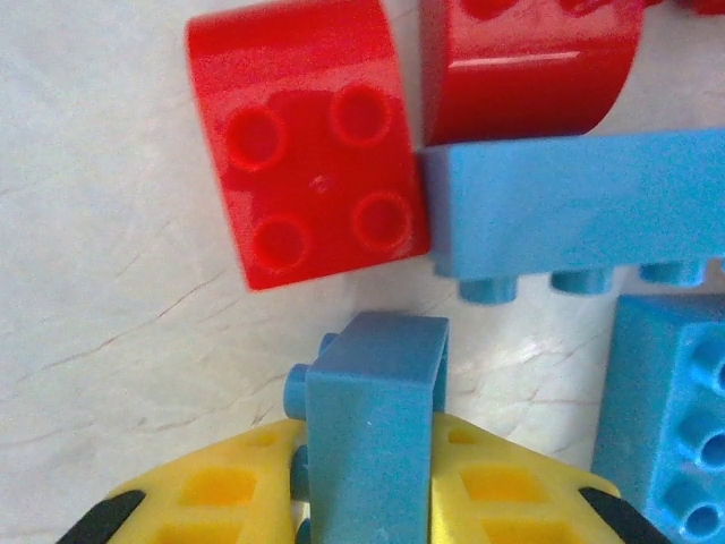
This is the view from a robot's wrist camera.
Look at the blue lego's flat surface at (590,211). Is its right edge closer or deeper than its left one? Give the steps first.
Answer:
Normal (right, down, forward): x=0.08, y=0.22, z=-0.97
Result: Deeper
